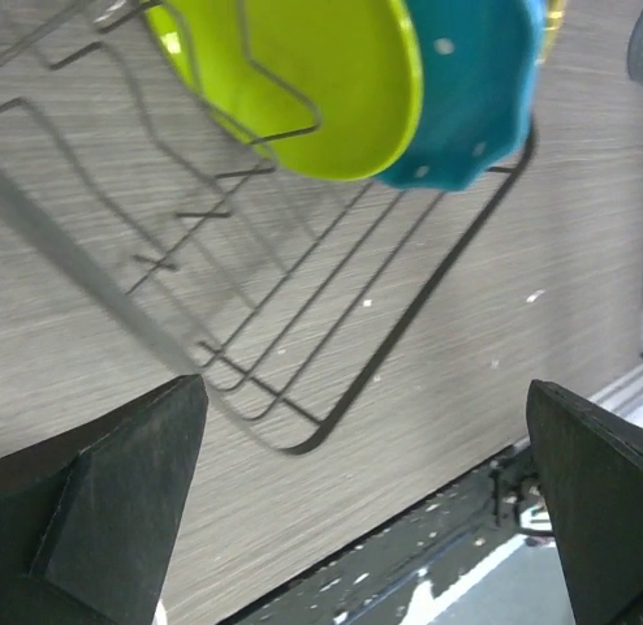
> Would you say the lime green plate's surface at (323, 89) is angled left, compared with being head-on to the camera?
Yes.
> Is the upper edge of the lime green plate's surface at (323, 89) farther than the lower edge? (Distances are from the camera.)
No.
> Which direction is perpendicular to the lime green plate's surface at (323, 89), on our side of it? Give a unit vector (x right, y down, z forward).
[-0.48, 0.72, -0.50]
